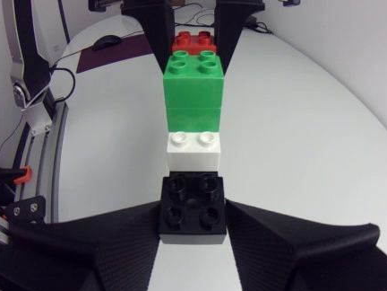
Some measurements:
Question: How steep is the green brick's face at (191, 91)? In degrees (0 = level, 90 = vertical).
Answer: 84 degrees.

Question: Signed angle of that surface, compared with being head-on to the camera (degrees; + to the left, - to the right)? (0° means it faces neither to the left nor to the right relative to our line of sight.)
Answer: 2

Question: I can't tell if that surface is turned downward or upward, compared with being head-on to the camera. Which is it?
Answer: Down.

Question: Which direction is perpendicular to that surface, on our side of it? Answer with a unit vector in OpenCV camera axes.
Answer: (-0.02, 0.68, -0.73)

